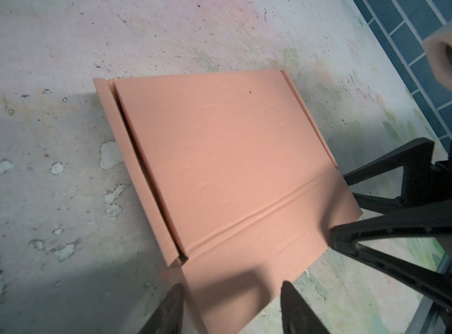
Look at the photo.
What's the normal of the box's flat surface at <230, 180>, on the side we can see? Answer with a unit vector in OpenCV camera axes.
x=0.38, y=-0.41, z=-0.83
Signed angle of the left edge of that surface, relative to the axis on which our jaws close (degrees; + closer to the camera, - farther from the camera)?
23
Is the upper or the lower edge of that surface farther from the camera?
the upper edge
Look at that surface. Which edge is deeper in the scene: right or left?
the right edge
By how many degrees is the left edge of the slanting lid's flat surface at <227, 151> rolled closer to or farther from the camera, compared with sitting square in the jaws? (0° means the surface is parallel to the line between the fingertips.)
closer to the camera by 23°
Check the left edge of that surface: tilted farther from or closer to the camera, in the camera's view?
closer to the camera
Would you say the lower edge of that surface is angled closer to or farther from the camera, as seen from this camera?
closer to the camera
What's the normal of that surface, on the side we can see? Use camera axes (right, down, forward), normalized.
x=0.38, y=-0.41, z=-0.83
